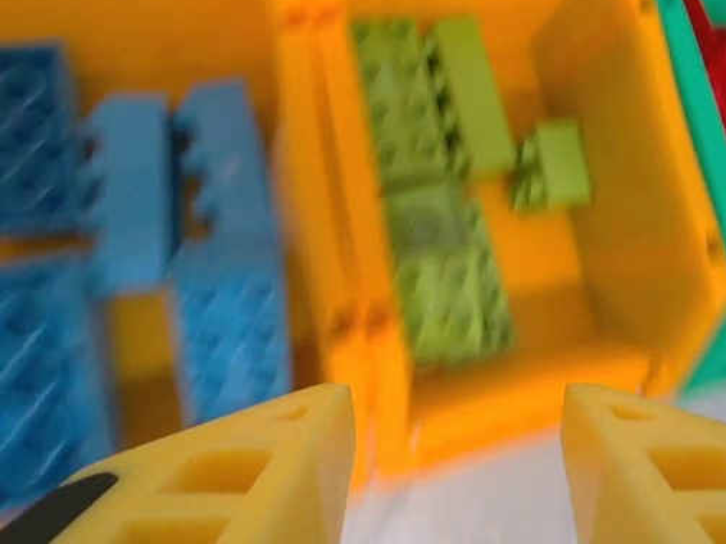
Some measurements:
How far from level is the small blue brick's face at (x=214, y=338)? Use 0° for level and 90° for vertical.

26 degrees

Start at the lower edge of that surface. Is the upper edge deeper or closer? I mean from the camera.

Closer

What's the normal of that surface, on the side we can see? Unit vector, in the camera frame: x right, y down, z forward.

(0.12, 0.37, -0.92)

